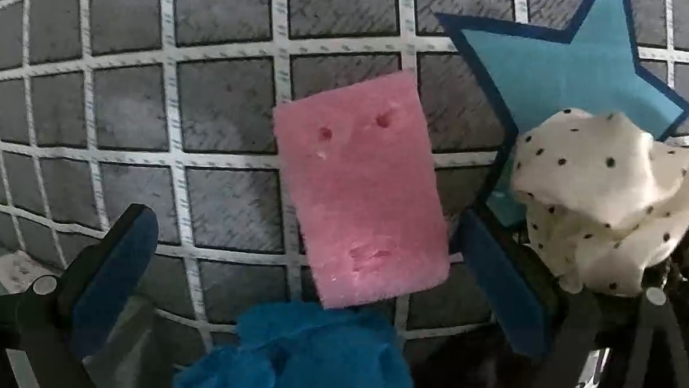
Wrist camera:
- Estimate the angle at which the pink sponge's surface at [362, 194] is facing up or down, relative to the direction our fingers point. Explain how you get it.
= Normal (right, down, forward): [-0.01, 0.32, -0.95]
Fingers: [-0.10, -0.49, 0.86]
Result: up by 11°
